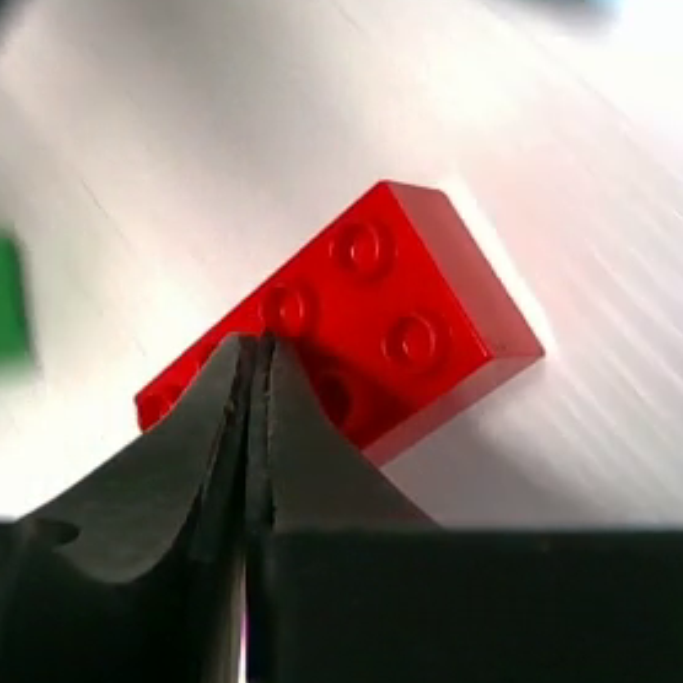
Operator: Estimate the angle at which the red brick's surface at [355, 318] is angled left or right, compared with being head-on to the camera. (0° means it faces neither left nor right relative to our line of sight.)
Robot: left by 33 degrees
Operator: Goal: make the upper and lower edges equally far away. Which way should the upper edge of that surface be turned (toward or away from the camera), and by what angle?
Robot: 0 degrees
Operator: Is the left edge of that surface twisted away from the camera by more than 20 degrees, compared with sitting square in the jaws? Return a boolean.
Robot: true
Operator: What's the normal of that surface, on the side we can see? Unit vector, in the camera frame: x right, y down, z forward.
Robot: [-0.55, 0.02, -0.84]
